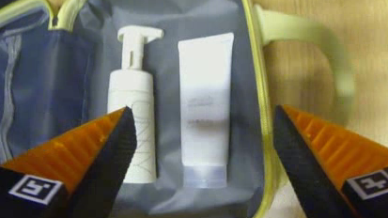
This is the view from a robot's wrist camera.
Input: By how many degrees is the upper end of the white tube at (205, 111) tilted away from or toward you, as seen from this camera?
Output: 4° away
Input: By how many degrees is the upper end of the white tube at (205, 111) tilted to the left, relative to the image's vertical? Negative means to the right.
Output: 0
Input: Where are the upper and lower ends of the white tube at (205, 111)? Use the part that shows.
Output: (204, 33) and (205, 187)
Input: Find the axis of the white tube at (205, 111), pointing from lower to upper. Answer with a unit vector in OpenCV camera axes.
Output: x=0.01, y=-1.00, z=0.08
